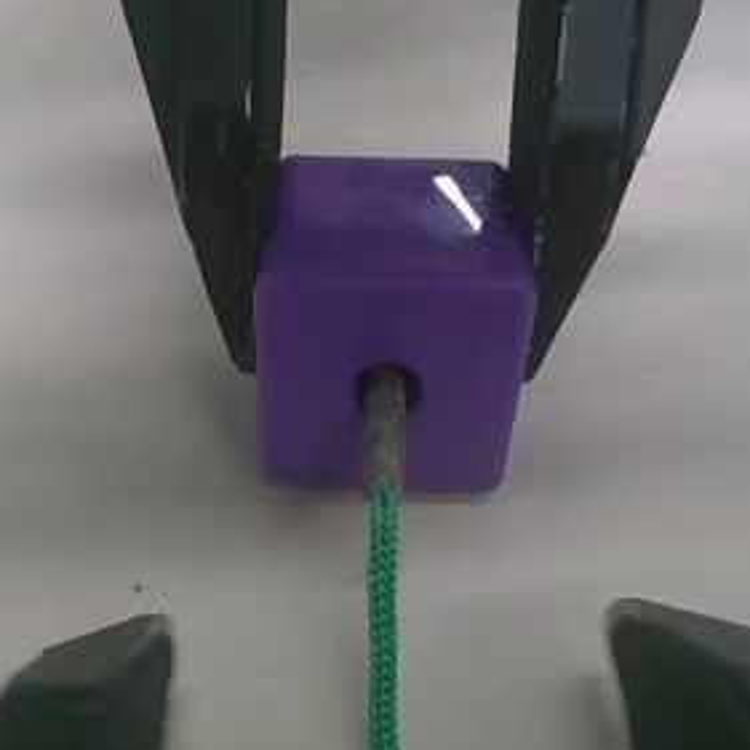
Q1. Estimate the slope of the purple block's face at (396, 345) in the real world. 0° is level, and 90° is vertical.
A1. 82°

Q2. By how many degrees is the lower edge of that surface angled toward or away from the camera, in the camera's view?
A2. Away from the camera by 31°

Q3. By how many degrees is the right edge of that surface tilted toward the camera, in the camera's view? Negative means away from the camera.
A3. -3

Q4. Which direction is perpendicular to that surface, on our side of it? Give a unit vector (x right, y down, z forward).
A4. x=0.02, y=0.54, z=-0.84

